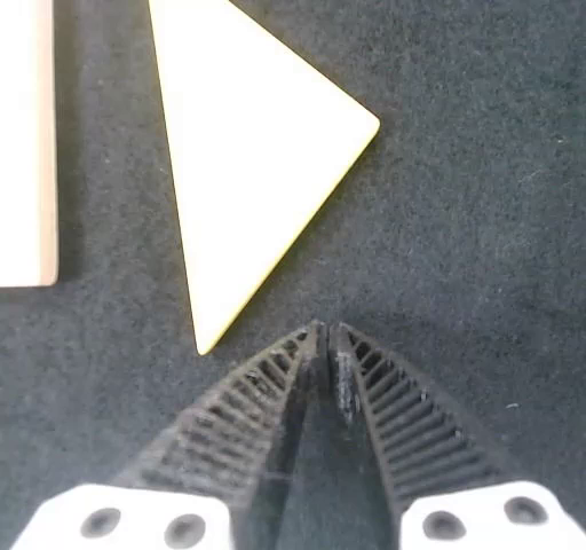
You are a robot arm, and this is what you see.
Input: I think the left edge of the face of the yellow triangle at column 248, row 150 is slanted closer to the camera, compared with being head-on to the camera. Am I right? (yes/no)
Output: No.
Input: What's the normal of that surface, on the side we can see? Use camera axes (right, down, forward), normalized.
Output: [-0.09, 0.05, -0.99]
